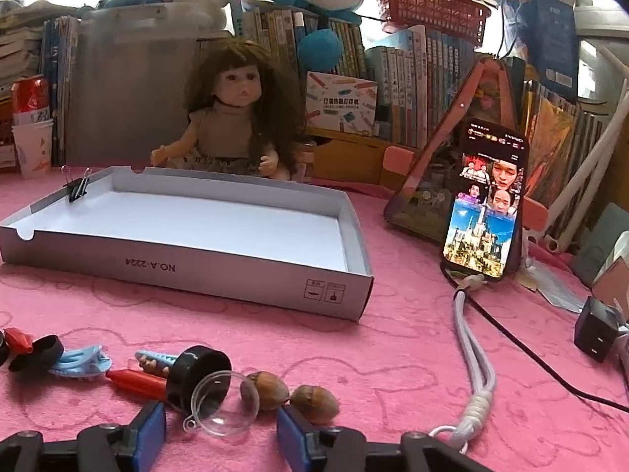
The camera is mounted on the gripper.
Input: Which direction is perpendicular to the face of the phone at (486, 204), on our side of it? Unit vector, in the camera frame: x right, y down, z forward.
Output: x=-0.33, y=-0.04, z=-0.94
